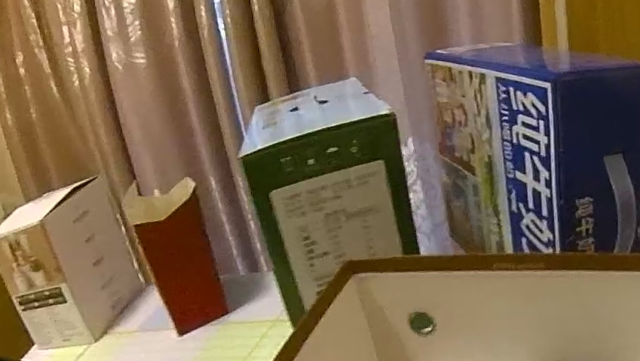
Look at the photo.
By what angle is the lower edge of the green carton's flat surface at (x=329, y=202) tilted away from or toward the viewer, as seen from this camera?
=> Away by 18°.
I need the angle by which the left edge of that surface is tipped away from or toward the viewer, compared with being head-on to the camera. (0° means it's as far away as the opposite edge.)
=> Toward by 4°.
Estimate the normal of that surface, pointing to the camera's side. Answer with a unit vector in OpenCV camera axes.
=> (0.05, 0.26, -0.96)
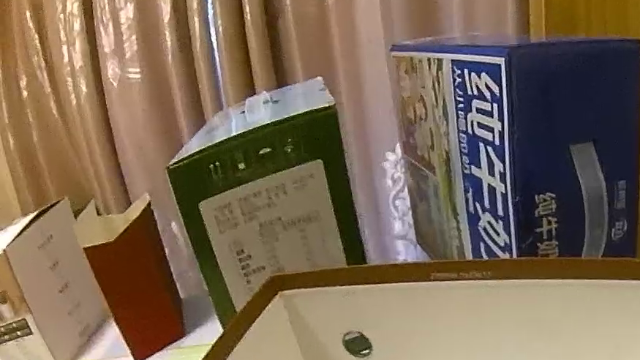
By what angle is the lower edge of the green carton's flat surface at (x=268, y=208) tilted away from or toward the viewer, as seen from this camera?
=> Away by 17°.
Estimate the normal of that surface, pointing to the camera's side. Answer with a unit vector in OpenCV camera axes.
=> (0.04, 0.25, -0.97)
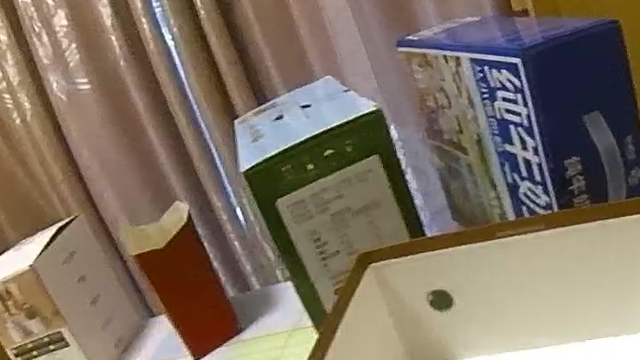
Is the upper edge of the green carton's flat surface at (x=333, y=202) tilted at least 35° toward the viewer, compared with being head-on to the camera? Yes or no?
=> No.
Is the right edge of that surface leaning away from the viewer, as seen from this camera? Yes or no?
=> Yes.
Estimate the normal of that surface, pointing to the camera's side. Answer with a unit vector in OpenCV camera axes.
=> (0.14, 0.25, -0.96)
